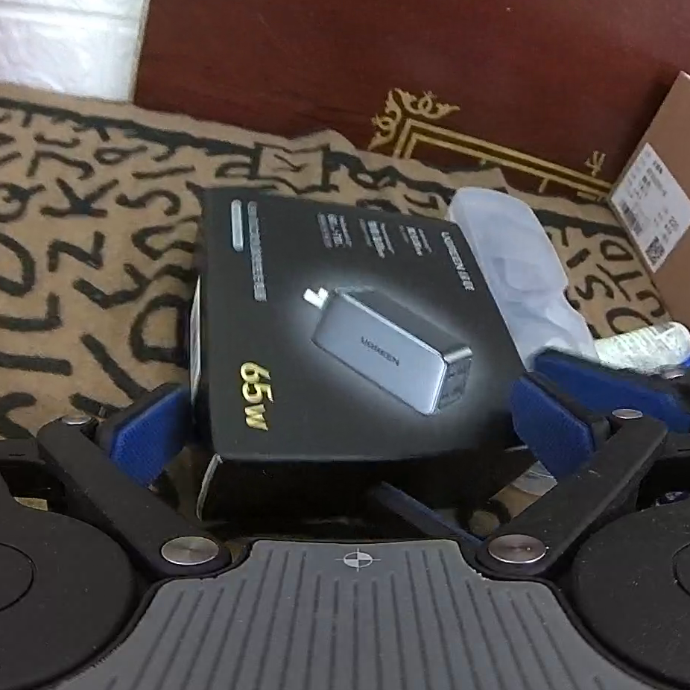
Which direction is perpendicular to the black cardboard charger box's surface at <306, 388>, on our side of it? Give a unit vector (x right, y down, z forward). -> x=0.29, y=-0.59, z=-0.76
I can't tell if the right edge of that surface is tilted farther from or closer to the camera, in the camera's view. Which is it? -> farther from the camera
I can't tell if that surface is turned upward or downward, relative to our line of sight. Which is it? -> upward
